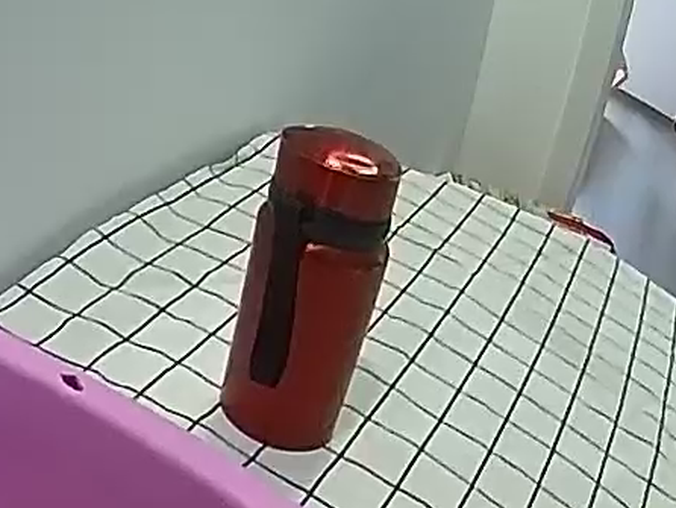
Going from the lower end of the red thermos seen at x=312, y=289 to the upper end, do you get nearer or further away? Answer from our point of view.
Nearer
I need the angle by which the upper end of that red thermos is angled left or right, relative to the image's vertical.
Right by 12°
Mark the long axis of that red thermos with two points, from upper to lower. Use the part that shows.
x=341, y=127 and x=273, y=451
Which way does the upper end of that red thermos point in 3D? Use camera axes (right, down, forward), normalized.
x=0.24, y=-0.89, z=-0.39
